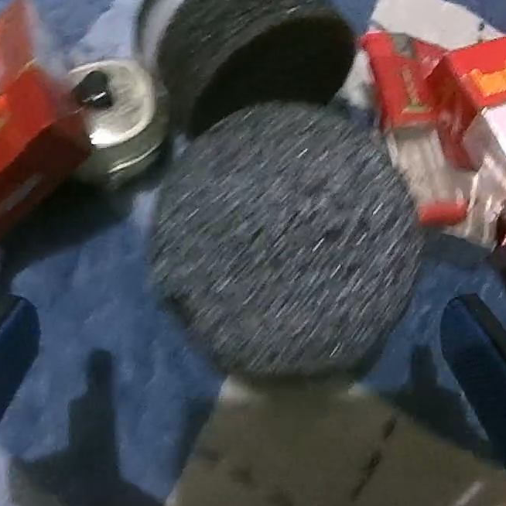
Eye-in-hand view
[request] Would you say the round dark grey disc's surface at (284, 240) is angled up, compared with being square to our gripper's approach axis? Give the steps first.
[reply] Normal (right, down, forward): x=-0.12, y=-0.06, z=-0.99
Fingers: x=-0.04, y=-0.44, z=0.90
Result: Yes.
